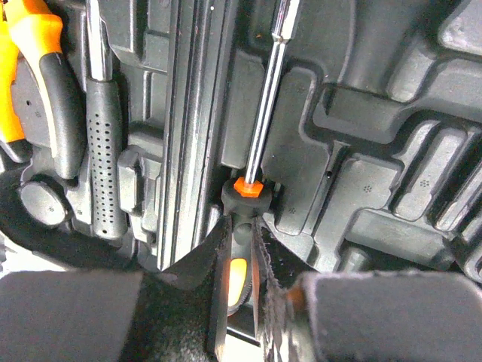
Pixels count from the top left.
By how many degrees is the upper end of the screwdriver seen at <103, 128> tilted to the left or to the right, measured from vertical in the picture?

left by 3 deg

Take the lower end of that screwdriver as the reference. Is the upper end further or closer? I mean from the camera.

closer

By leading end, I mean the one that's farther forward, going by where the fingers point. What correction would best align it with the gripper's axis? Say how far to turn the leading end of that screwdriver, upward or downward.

turn it down by 72 deg

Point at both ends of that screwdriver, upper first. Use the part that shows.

<96, 0> and <110, 240>

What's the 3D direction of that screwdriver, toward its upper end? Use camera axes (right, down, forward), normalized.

[0.19, -0.84, -0.51]

